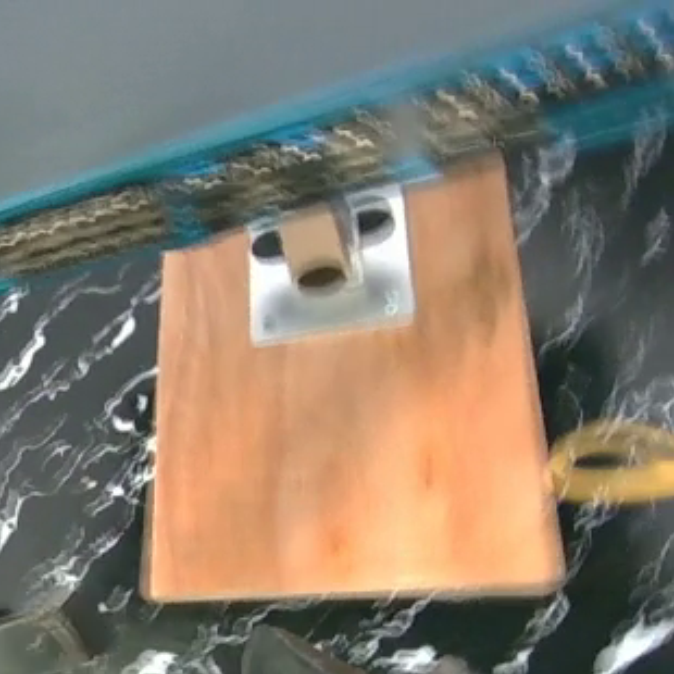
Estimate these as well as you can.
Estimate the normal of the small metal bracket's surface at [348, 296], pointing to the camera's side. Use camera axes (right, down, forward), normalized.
x=-0.13, y=-0.51, z=-0.85
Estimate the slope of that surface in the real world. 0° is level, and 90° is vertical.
2 deg
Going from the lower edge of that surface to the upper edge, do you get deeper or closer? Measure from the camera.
Deeper
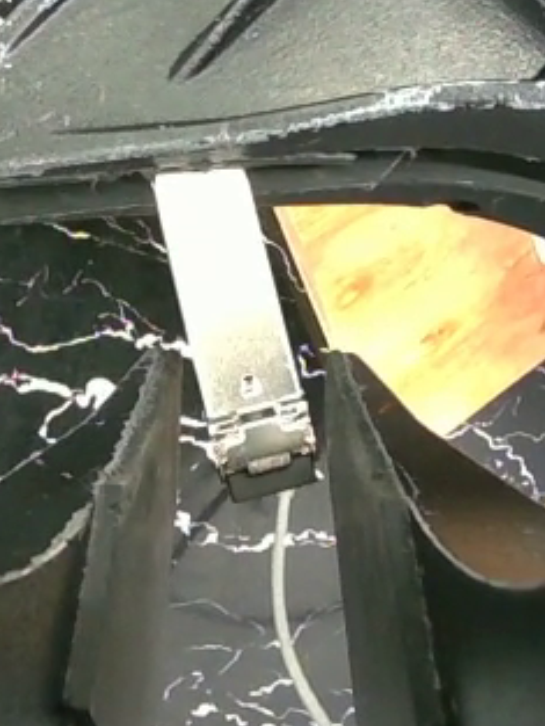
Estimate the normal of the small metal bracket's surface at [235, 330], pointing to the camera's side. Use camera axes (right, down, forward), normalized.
x=0.03, y=-0.07, z=-1.00
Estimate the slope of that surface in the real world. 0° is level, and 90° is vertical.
31 deg
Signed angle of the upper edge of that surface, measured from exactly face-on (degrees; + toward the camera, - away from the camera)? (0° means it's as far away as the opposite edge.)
-6
